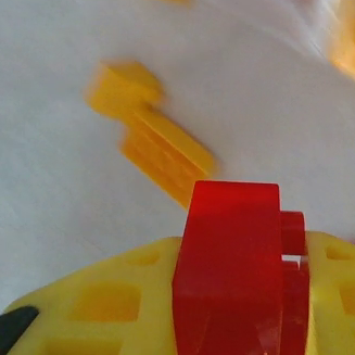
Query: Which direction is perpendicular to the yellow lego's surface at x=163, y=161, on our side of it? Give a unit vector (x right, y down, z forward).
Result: x=-0.55, y=0.28, z=-0.79
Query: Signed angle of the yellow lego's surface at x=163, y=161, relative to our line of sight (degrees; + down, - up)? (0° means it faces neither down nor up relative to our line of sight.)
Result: 18
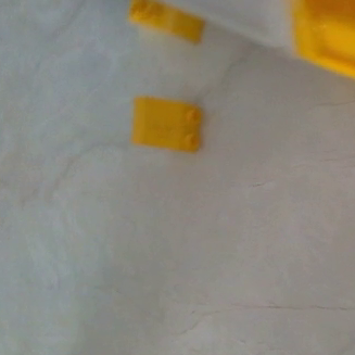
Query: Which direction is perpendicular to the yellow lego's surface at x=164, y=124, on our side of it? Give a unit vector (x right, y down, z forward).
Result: x=-0.34, y=0.15, z=-0.93
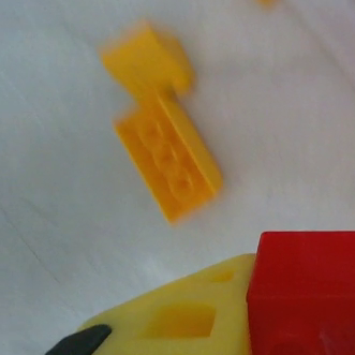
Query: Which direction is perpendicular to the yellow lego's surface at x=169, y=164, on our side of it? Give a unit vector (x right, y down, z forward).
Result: x=-0.42, y=0.08, z=-0.91
